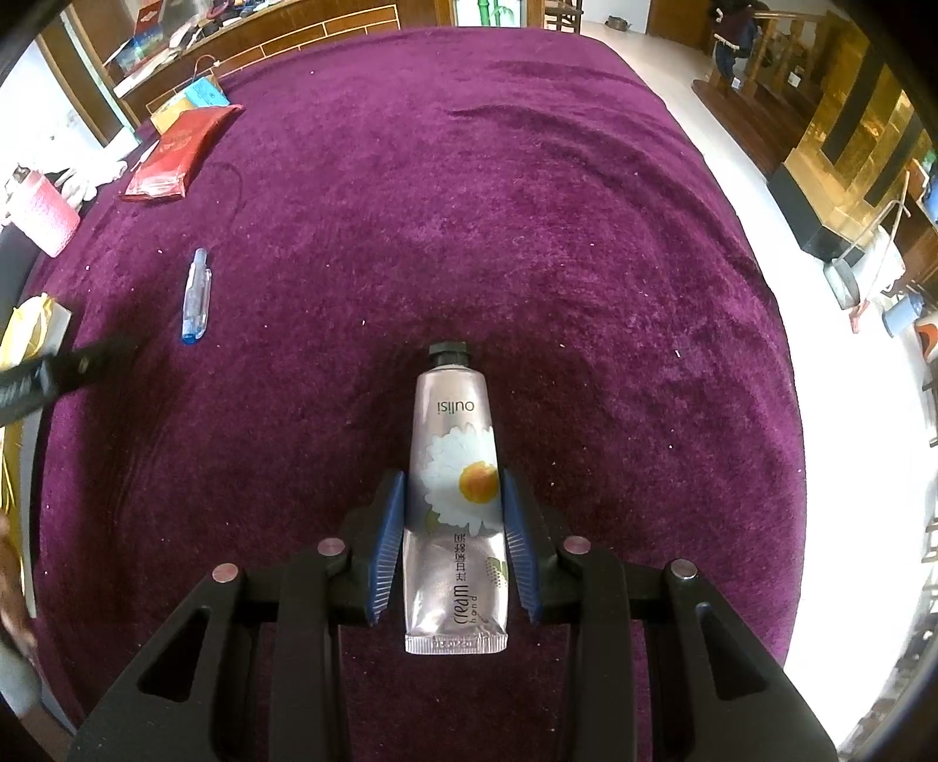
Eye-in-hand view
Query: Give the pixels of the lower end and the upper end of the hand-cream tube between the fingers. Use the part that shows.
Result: (x=459, y=654) and (x=455, y=342)
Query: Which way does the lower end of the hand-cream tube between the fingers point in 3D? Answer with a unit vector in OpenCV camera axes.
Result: [0.03, 0.86, -0.51]
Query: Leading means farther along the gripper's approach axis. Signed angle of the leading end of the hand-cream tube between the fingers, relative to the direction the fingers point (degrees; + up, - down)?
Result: 45
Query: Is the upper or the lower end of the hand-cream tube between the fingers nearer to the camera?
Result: lower
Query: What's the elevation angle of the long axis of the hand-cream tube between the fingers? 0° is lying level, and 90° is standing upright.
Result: 11 deg
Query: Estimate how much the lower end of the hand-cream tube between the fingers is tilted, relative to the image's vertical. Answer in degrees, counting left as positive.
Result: -1
